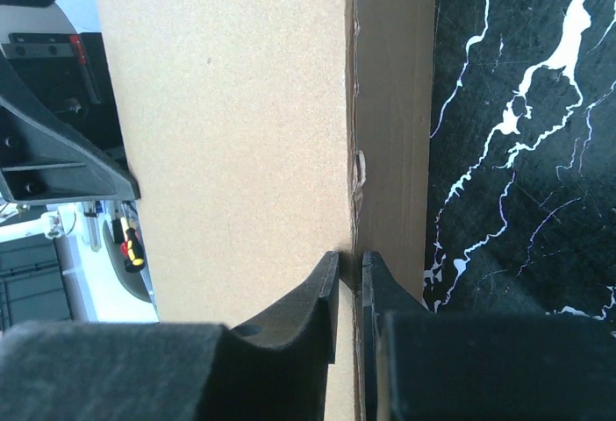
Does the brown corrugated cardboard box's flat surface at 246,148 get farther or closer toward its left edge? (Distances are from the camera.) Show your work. Normal (right, down, forward): x=-0.74, y=0.18, z=-0.65
Result: Farther.
